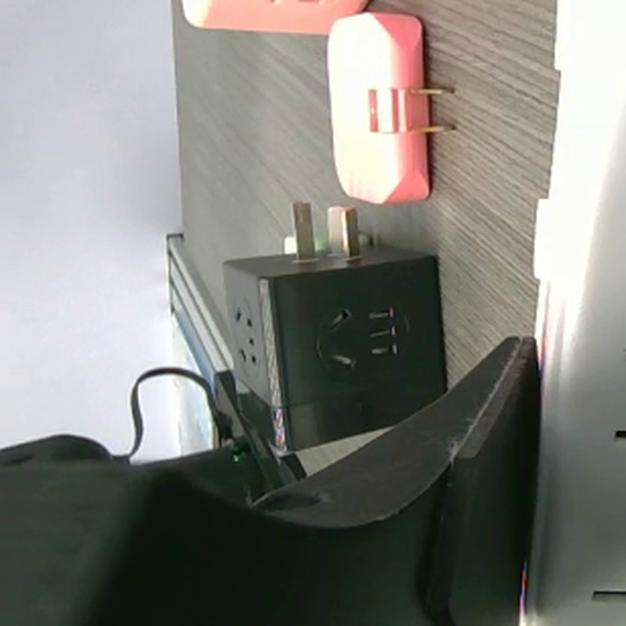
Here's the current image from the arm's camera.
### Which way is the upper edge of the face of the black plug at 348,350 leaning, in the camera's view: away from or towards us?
Towards.

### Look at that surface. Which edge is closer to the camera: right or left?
Left.

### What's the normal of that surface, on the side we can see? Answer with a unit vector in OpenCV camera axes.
[0.27, 0.14, -0.95]

